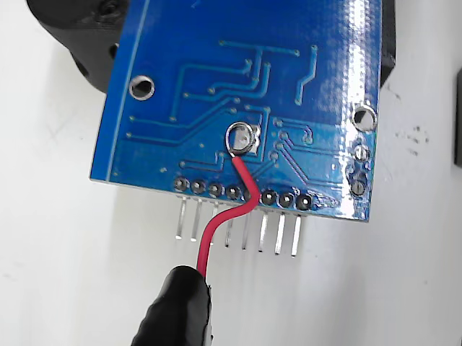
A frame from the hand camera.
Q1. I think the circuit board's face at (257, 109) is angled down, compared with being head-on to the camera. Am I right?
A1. Nope

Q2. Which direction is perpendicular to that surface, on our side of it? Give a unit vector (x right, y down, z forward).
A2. (-0.05, -0.19, -0.98)

